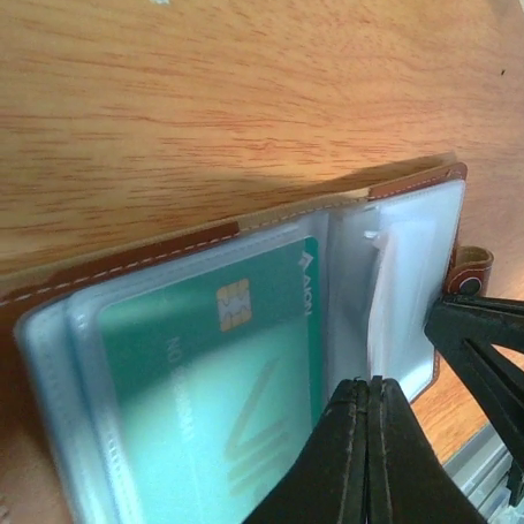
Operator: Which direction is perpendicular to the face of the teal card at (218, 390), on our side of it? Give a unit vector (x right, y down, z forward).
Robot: (0.61, 0.29, -0.74)
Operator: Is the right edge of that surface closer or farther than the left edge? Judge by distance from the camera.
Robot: farther
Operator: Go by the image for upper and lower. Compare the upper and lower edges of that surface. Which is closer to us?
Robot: upper
